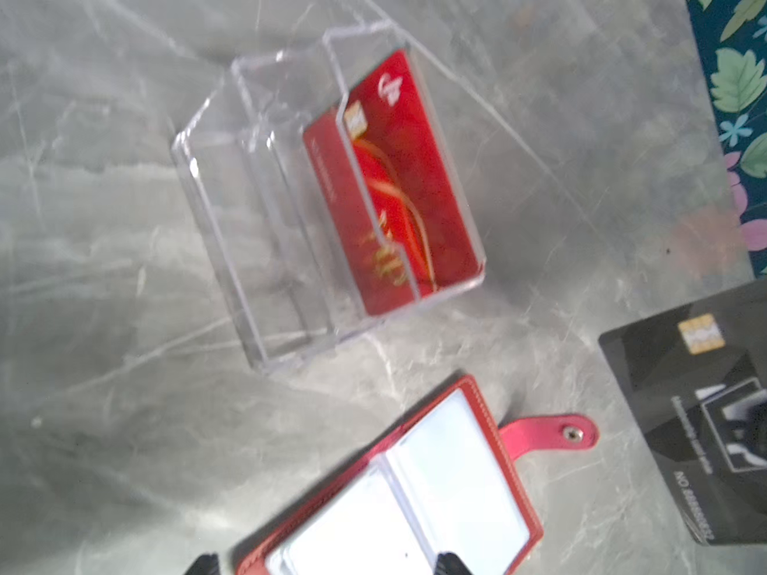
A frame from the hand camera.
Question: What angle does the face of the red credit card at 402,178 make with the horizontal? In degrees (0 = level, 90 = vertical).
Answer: 69°

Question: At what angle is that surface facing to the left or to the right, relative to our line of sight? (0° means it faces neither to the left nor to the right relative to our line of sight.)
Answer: left by 27°

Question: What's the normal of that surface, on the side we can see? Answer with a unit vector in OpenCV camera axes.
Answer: x=-0.50, y=0.16, z=-0.85

